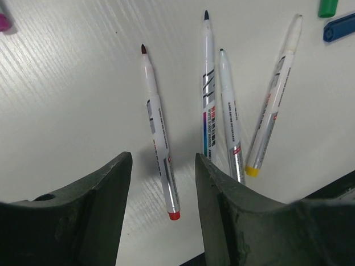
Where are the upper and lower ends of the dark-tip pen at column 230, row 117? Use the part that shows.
column 221, row 49 and column 238, row 184
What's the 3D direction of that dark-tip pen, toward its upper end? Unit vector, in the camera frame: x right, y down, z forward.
[-0.16, -0.97, -0.18]
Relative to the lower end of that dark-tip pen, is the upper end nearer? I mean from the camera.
Yes
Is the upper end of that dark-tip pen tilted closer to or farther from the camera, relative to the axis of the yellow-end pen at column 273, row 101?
Closer to the camera
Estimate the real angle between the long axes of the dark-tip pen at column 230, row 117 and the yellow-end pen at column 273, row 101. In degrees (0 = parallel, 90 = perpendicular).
24 degrees
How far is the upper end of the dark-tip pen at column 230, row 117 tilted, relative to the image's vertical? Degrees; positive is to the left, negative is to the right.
7
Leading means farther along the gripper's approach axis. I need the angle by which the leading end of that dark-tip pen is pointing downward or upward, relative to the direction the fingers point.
Upward by 50 degrees
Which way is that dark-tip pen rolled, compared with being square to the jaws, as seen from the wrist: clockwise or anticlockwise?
Anticlockwise
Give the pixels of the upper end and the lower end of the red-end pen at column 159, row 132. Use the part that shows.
column 143, row 43 and column 175, row 220
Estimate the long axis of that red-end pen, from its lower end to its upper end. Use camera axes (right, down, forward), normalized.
[-0.16, -0.97, -0.21]
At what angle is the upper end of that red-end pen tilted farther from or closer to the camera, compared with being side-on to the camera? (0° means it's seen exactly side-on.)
Closer to the camera by 13 degrees
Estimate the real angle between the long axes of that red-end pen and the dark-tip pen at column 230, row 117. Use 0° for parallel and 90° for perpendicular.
1 degree
